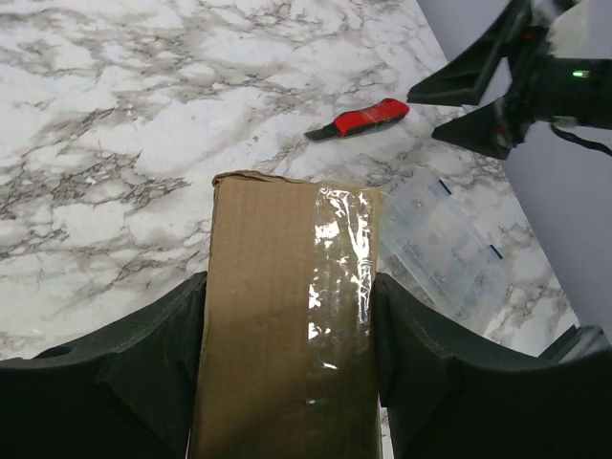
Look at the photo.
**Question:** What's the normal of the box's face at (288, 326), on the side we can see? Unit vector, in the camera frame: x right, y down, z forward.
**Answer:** [0.07, -0.25, -0.97]

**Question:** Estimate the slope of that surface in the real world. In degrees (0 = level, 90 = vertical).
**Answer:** 23 degrees

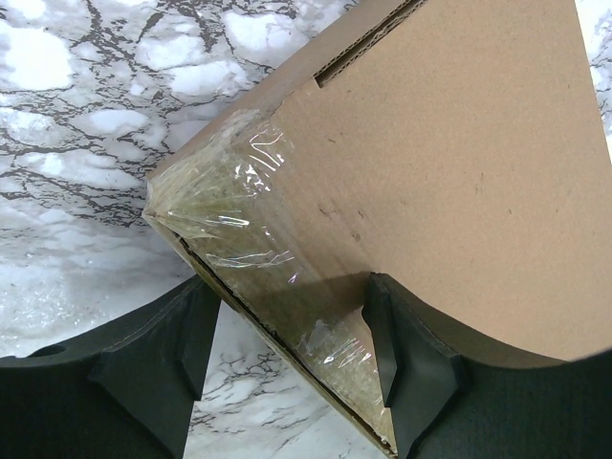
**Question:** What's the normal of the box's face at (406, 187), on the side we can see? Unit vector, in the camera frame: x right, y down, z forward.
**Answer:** [0.43, 0.22, -0.88]

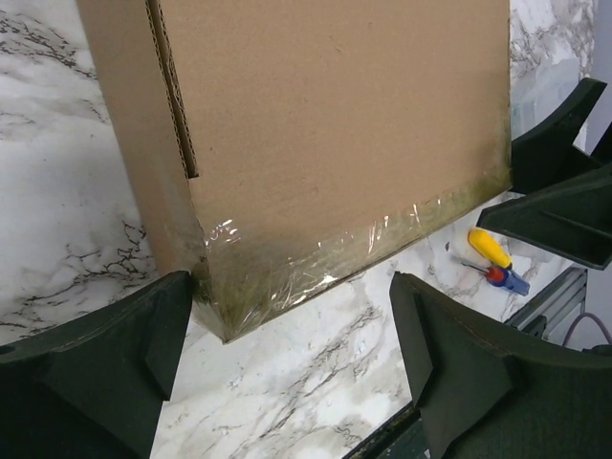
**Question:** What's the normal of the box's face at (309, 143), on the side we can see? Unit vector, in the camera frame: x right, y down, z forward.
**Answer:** [0.64, 0.12, -0.76]

